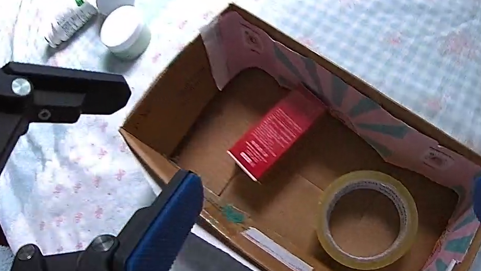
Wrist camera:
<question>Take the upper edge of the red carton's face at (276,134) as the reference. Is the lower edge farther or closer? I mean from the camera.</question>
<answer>closer</answer>
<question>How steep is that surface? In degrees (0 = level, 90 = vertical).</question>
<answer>2 deg</answer>
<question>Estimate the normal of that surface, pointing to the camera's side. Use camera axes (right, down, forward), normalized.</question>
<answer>x=-0.22, y=-0.27, z=-0.94</answer>
